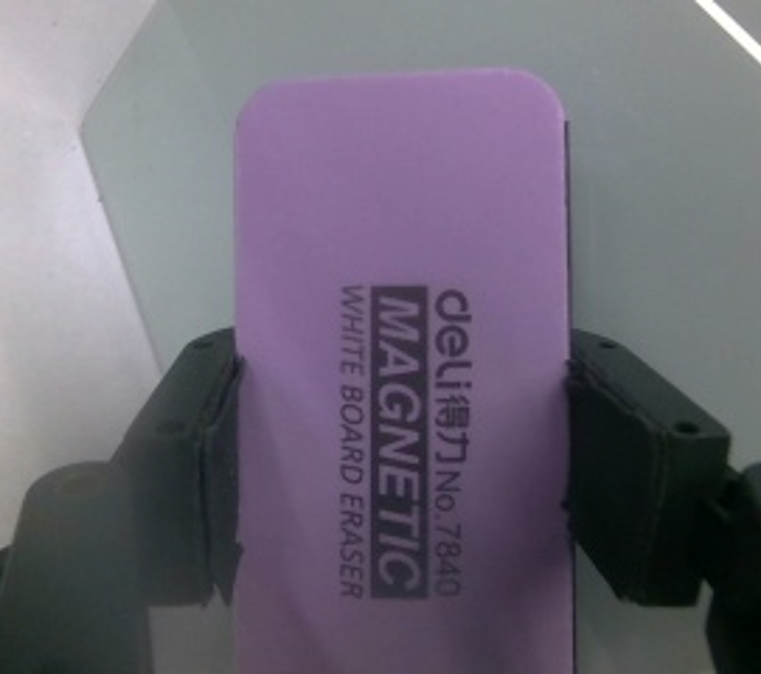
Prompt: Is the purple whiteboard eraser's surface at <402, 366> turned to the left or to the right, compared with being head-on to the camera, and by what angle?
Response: 1 deg to the left

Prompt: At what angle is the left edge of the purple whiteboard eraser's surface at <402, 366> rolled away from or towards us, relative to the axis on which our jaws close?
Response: 7 deg away from us

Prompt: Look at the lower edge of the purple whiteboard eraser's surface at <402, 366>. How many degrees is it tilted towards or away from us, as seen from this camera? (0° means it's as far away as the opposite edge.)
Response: 2 deg towards us

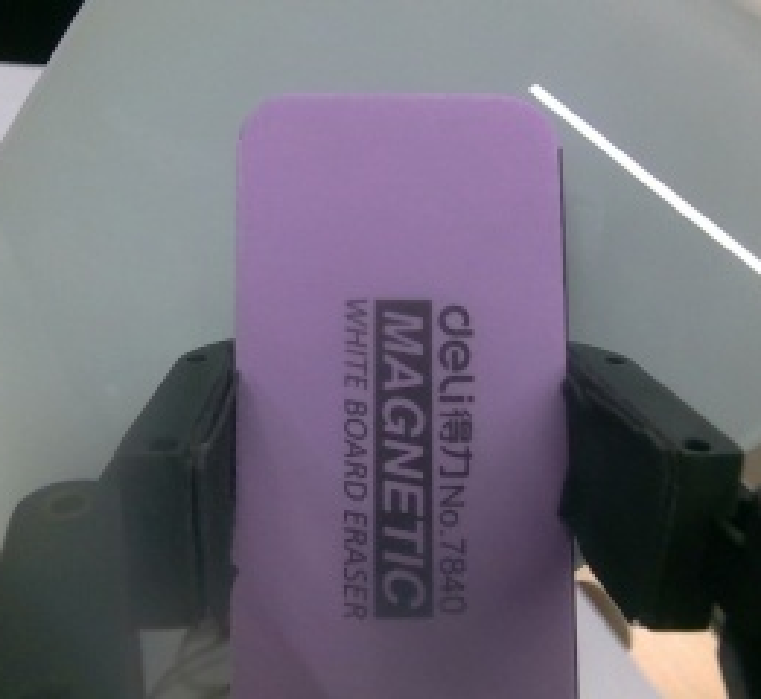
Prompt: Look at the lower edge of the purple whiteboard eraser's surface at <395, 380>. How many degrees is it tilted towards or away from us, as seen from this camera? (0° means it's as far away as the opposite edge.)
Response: 2 deg towards us

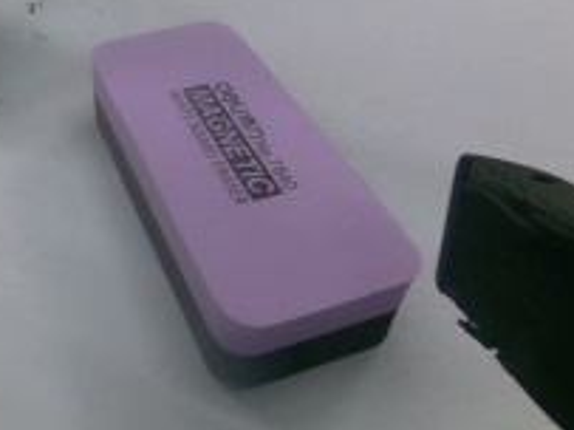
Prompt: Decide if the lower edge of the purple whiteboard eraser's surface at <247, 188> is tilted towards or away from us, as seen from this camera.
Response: towards us

